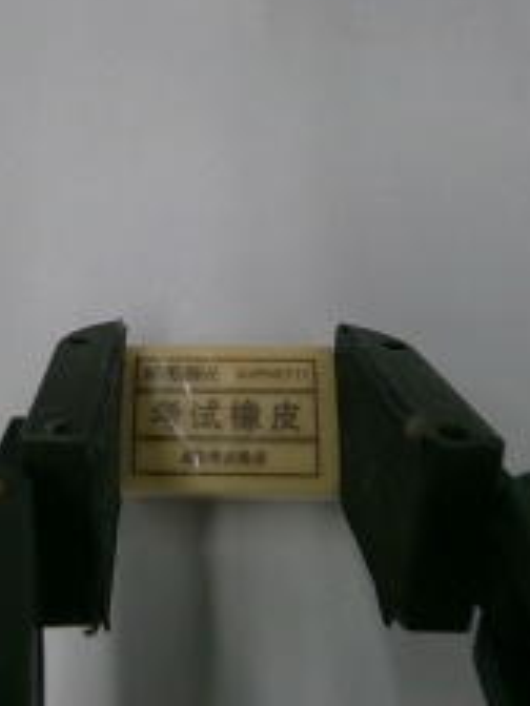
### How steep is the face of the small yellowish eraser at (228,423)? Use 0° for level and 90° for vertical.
0°

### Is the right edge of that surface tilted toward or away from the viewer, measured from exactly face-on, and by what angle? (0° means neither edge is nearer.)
away from the viewer by 1°

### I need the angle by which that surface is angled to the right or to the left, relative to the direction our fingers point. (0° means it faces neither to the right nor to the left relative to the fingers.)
to the left by 6°

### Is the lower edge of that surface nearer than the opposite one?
yep

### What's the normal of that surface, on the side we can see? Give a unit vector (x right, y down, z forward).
x=0.07, y=-0.25, z=-0.96

